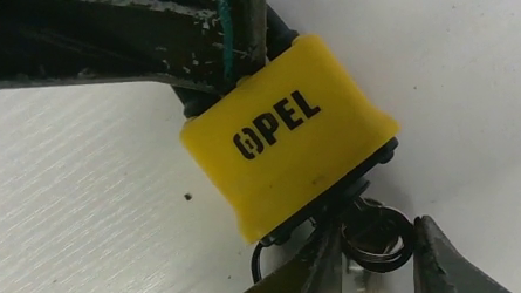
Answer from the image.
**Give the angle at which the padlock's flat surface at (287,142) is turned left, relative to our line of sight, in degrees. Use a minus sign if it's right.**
5

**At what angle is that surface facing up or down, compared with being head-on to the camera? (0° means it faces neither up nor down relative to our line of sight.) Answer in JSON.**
{"direction": "up", "degrees": 6}

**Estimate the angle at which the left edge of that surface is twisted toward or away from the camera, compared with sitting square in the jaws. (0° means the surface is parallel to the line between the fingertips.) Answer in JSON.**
{"direction": "toward", "degrees": 6}

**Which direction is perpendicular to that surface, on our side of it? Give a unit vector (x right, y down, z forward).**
(-0.13, -0.10, -0.99)

